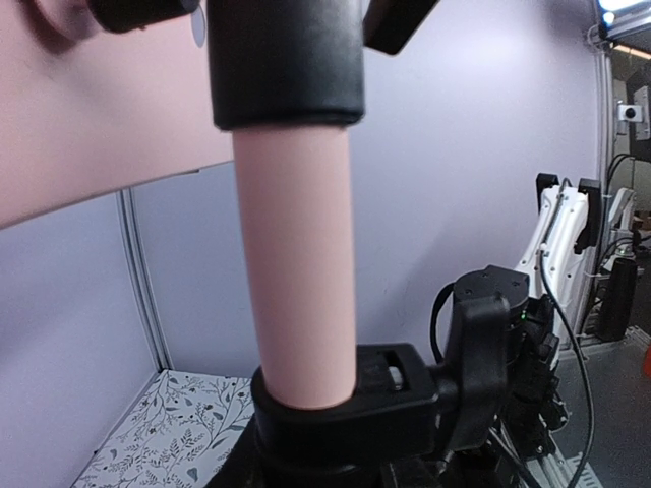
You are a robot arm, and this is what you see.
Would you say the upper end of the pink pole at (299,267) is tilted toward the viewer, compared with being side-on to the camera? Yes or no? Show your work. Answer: Ends: upper (289,124); lower (312,409)
Axis, lower to upper (right, down, forward): [-0.06, -0.97, -0.24]
Result: Yes
